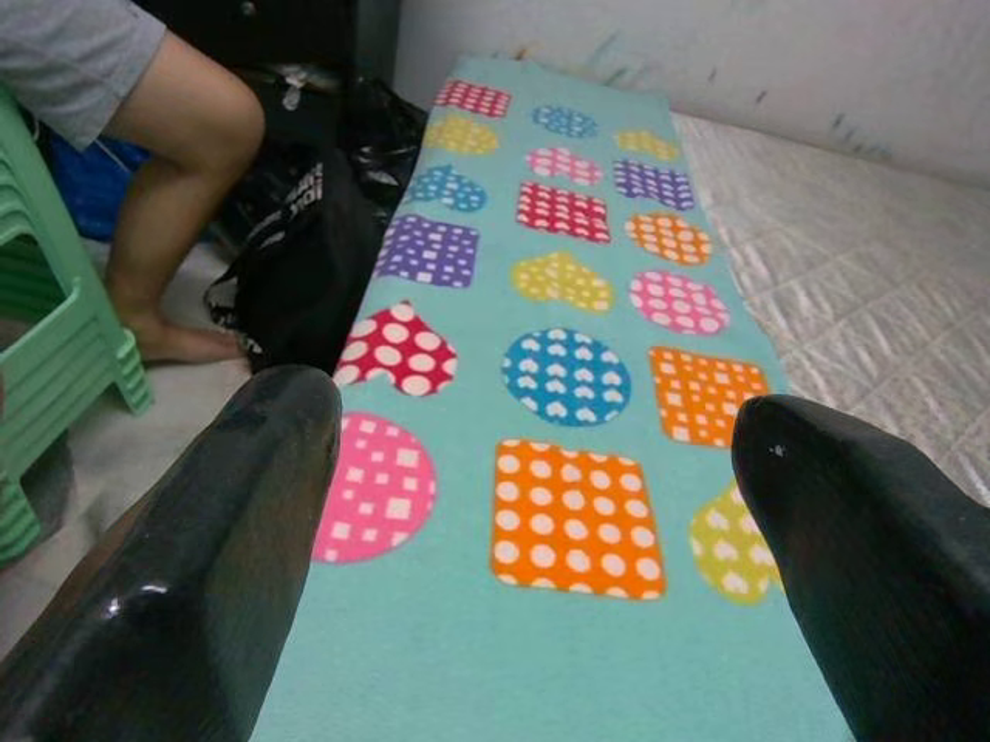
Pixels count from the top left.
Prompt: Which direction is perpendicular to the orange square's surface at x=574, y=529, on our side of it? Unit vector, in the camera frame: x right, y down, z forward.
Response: (0.20, -0.74, -0.64)

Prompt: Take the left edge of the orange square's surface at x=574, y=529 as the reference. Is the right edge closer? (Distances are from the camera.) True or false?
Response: False

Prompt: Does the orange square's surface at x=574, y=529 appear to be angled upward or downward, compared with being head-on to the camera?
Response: Up

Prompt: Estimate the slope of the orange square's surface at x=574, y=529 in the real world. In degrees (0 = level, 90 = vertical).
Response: 2 deg

